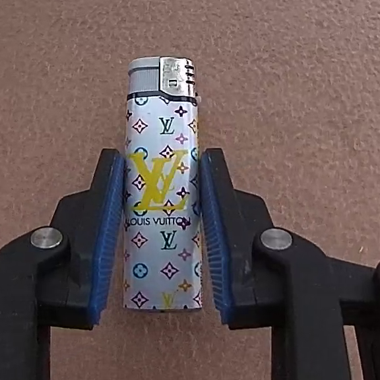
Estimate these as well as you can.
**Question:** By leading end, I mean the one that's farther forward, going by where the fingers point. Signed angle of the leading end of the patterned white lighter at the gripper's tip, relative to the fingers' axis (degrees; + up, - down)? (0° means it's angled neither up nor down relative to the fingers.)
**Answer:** 45

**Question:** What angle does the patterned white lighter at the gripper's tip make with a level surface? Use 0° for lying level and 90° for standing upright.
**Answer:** 1 degree.

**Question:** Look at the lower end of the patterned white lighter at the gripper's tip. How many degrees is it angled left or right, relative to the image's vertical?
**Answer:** 2 degrees right.

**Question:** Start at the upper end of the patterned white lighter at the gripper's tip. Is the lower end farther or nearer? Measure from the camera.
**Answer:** Nearer.

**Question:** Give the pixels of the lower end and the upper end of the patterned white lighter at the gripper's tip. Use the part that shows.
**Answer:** (x=165, y=310) and (x=157, y=57)

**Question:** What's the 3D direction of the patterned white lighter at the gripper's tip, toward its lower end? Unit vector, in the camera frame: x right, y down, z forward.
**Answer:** [0.05, 0.98, -0.19]

